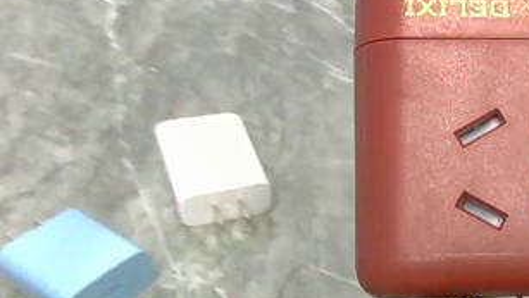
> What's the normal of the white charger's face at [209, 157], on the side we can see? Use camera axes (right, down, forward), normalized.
[-0.02, -0.73, -0.68]
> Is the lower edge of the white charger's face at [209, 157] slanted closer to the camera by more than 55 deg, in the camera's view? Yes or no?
no
